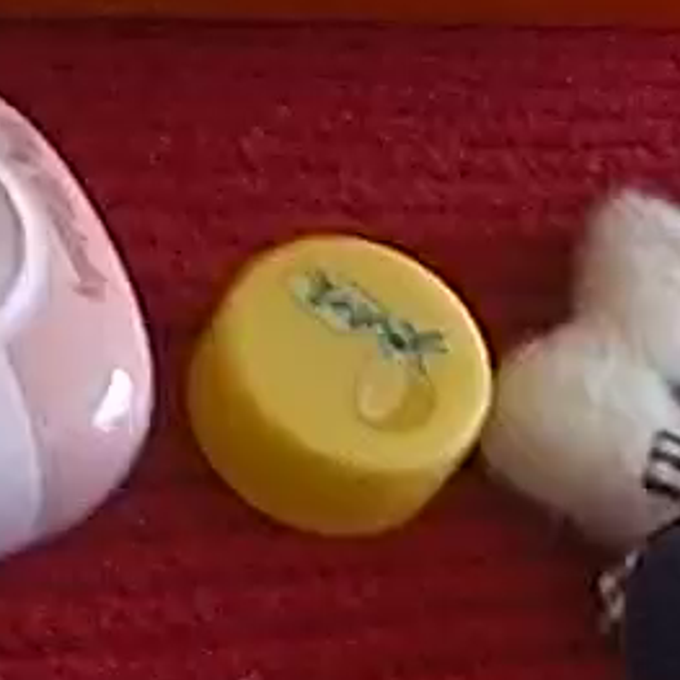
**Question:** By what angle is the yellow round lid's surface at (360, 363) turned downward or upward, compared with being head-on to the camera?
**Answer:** 35 deg upward

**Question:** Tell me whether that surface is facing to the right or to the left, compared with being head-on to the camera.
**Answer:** to the right

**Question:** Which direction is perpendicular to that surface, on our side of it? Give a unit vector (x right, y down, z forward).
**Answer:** [0.35, -0.54, -0.76]

